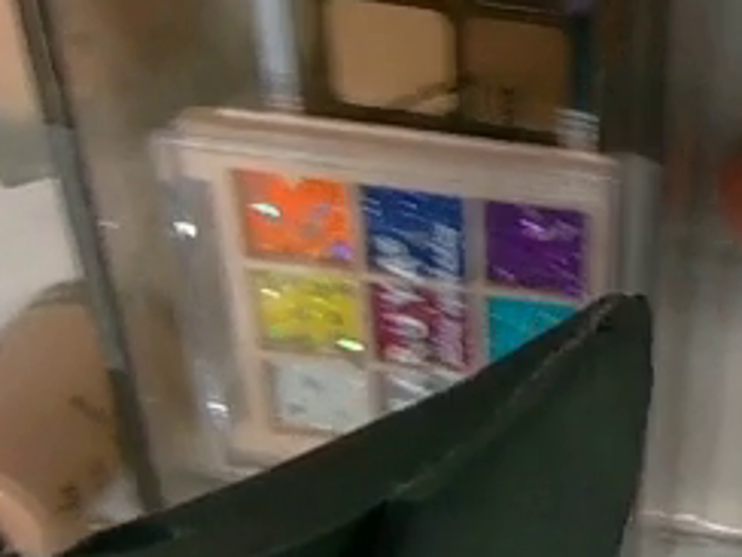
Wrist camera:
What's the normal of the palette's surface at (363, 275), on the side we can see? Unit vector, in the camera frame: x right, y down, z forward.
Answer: [-0.34, 0.58, -0.74]
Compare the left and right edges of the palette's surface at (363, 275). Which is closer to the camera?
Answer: Right.
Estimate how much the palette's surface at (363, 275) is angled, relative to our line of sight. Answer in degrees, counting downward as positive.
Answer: 38
